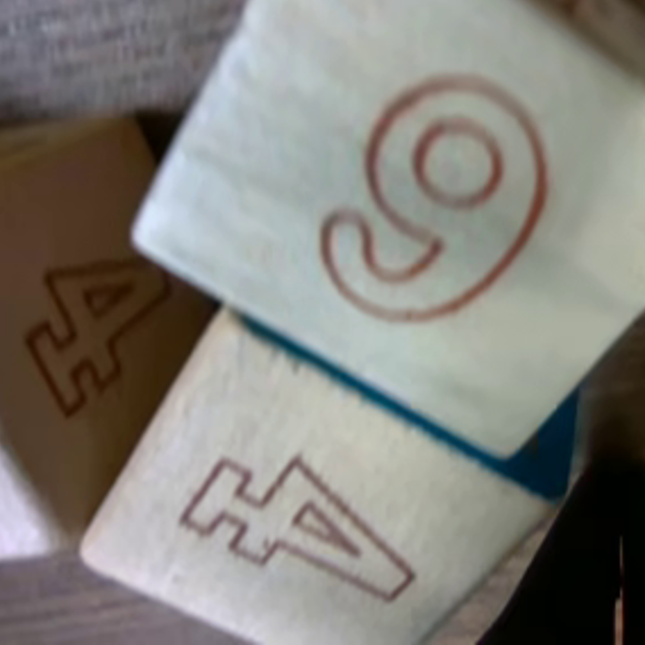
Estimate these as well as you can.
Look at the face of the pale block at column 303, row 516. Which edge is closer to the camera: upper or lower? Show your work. Normal (right, down, forward): [-0.33, 0.49, -0.80]
Result: Upper.
